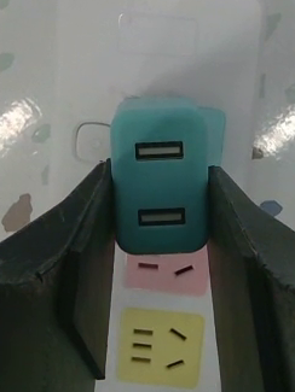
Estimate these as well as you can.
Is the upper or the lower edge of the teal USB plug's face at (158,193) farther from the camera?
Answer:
Lower
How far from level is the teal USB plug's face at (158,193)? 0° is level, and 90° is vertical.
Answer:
6°
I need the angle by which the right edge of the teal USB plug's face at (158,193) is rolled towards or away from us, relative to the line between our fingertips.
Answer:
Away by 2°
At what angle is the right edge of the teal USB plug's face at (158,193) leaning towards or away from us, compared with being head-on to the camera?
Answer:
Away by 1°
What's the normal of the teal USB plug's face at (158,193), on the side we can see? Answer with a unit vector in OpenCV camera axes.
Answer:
(0.00, 0.37, -0.93)
